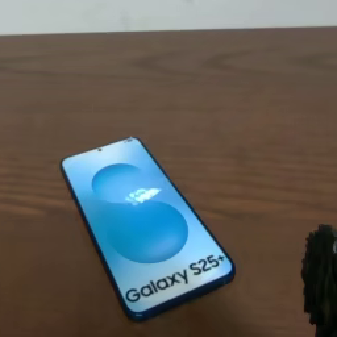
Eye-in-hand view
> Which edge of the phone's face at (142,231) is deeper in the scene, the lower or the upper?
The upper edge.
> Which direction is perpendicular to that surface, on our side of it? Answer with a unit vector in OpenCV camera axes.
[0.00, -0.74, -0.67]
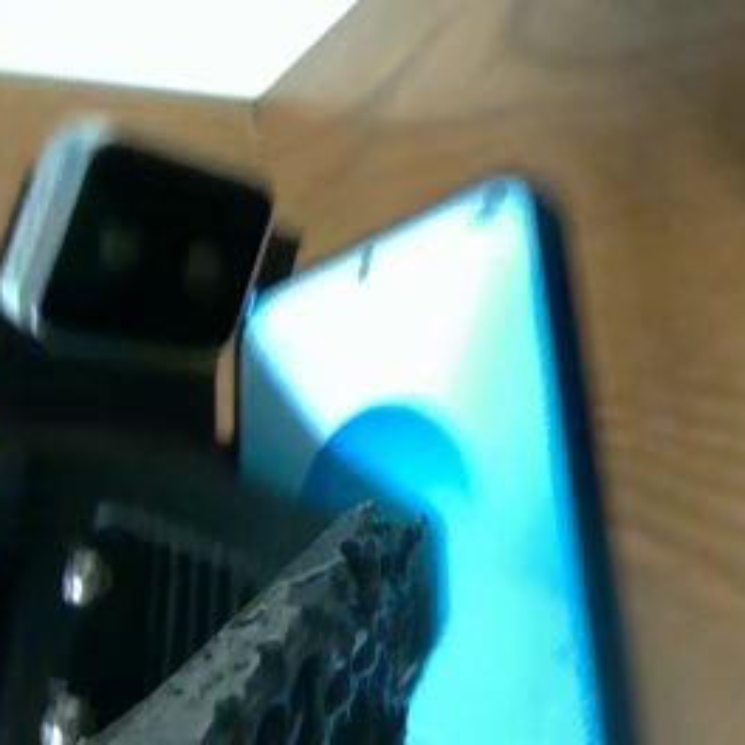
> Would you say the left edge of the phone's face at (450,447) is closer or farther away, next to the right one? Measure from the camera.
Farther away.
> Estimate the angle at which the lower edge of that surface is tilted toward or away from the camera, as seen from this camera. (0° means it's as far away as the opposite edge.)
0 degrees.
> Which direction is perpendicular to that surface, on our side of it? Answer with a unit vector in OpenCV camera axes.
[-0.78, -0.06, -0.63]
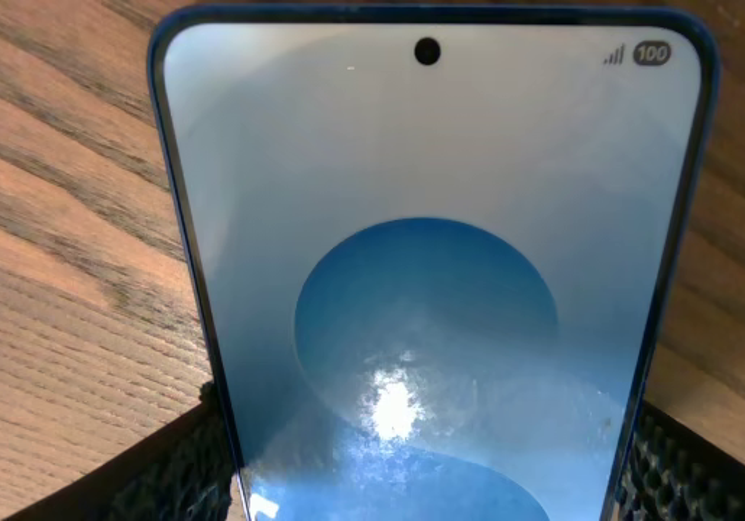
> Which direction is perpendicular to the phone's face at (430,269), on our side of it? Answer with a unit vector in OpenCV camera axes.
[-0.12, 0.40, -0.91]
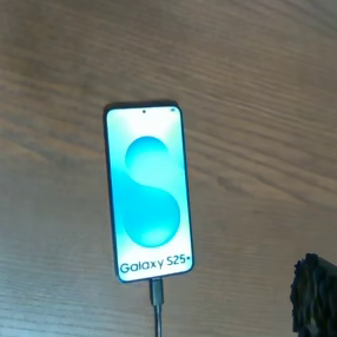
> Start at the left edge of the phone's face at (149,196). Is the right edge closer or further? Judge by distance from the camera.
Further.
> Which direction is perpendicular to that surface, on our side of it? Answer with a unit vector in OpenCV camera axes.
[0.36, 0.01, -0.93]
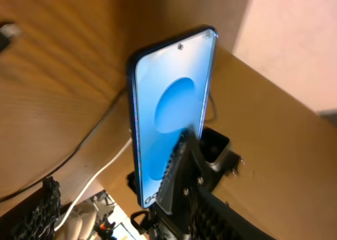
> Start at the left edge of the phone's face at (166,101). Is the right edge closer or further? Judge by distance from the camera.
Further.
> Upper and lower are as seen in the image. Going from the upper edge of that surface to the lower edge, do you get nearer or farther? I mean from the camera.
Farther.
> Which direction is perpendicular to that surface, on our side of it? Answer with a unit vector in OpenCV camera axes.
[0.72, 0.47, -0.51]
